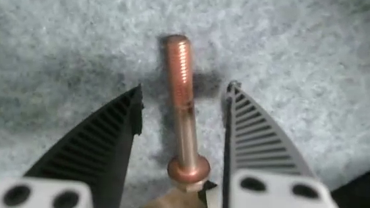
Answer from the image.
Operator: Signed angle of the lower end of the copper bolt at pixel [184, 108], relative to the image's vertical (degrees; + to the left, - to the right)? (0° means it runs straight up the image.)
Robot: -6
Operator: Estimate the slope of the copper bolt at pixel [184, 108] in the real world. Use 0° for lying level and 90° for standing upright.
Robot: 2°
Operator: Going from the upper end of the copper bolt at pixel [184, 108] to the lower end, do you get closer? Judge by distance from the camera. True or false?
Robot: false
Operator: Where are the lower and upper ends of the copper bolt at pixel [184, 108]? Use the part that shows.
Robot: [192, 191] and [176, 34]
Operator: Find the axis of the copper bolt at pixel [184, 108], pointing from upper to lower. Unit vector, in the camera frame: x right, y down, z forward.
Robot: x=0.07, y=0.83, z=0.55
